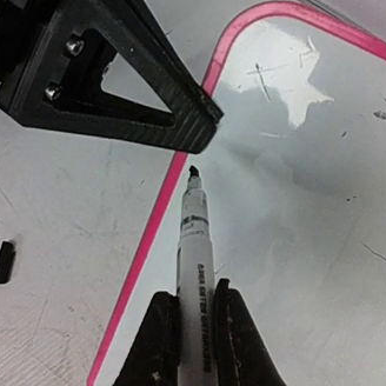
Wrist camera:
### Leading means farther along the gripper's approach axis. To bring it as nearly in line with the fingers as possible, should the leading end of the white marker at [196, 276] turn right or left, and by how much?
0°

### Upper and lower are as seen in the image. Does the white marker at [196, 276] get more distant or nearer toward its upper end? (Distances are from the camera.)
more distant

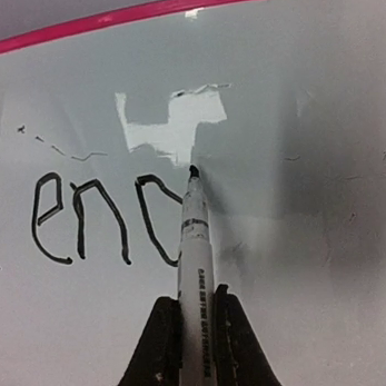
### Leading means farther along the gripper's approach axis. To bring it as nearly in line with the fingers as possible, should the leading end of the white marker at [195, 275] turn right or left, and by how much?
0°

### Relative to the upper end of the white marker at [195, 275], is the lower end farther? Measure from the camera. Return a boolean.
false

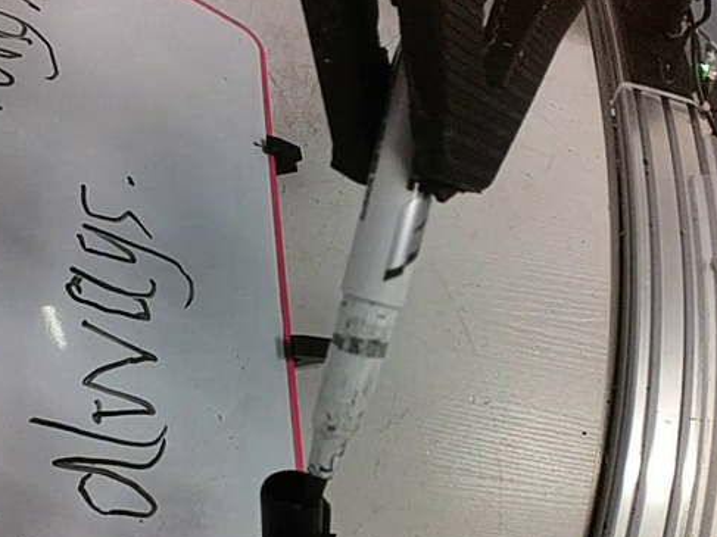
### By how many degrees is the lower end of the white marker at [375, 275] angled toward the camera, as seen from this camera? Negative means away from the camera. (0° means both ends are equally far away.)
-4

